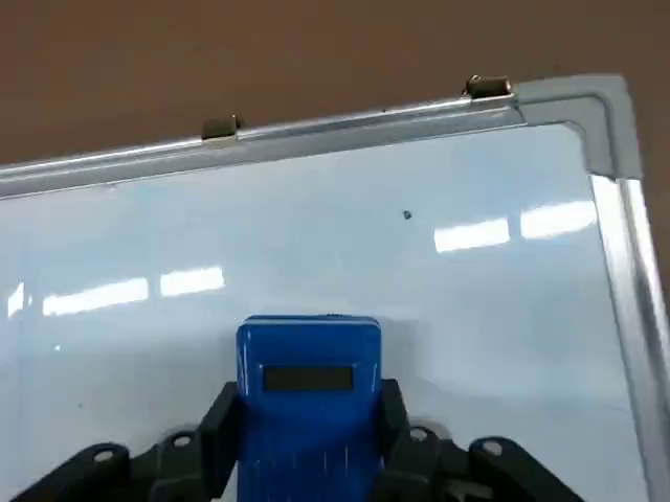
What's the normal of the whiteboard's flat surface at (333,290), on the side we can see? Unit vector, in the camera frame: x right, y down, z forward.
(-0.13, -0.11, -0.99)
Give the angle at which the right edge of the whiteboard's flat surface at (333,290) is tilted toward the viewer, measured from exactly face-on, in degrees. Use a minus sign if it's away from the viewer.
7
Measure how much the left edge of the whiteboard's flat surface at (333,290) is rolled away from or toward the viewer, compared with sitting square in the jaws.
away from the viewer by 7°
